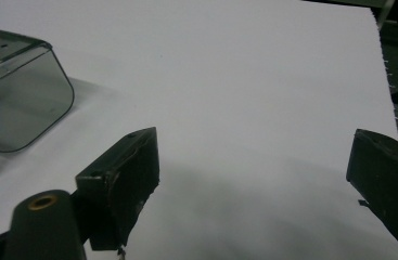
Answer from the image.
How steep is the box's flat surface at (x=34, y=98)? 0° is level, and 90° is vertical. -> 88°
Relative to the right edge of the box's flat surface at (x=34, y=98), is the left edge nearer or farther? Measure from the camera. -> nearer
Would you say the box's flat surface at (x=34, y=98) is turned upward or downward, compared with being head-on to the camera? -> down
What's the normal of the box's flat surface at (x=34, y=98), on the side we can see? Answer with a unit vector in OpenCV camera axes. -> (0.92, 0.28, -0.29)
